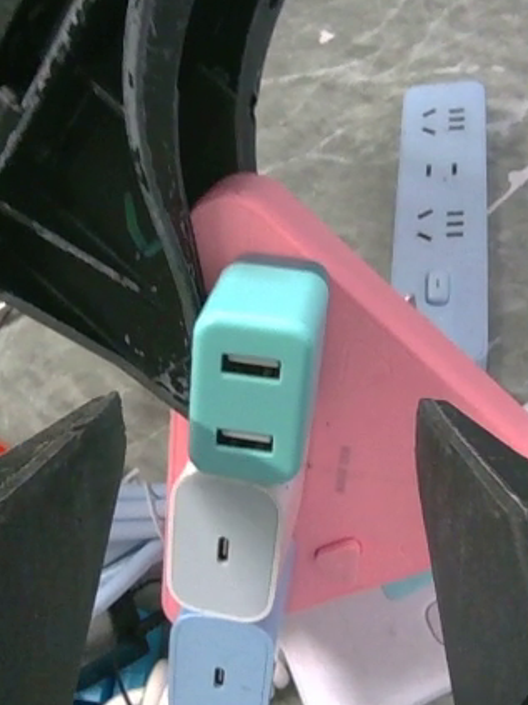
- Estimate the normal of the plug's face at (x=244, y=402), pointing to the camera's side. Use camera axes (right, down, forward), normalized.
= [-0.19, 0.35, -0.92]
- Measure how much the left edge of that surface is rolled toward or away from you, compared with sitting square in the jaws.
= Away by 8°
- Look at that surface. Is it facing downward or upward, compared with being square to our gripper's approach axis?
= Up
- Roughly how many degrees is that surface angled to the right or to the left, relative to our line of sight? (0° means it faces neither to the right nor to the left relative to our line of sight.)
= Left by 14°
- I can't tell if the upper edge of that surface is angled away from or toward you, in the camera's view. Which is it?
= Toward
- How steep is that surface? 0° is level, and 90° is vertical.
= 48°
